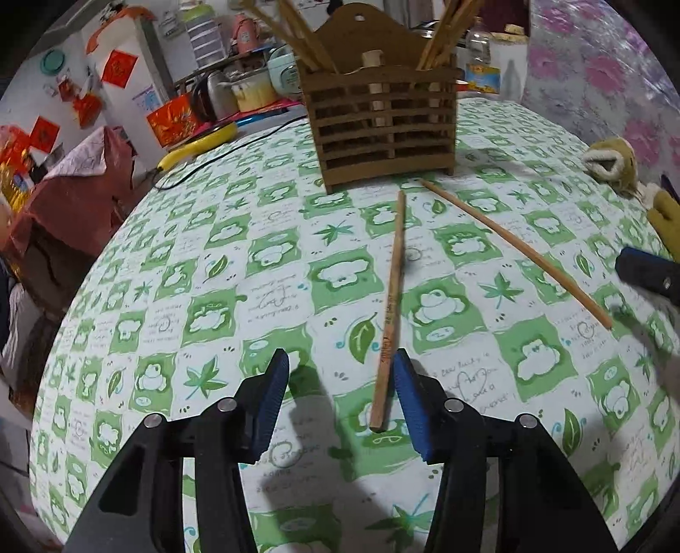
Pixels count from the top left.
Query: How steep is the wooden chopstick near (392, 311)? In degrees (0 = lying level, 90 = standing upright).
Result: 0 degrees.
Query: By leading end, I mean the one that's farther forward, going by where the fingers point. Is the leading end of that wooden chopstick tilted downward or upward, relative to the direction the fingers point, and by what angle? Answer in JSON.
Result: {"direction": "up", "degrees": 36}
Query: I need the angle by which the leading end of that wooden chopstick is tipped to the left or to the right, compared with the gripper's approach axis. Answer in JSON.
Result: {"direction": "right", "degrees": 15}
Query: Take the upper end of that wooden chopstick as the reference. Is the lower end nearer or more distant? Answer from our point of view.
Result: Nearer.
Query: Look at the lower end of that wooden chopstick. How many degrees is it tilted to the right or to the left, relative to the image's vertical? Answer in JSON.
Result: {"direction": "left", "degrees": 6}
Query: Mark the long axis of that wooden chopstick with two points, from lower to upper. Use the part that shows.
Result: (374, 432) and (401, 190)
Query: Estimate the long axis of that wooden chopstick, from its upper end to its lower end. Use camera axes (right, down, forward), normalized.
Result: [-0.21, 0.74, -0.64]
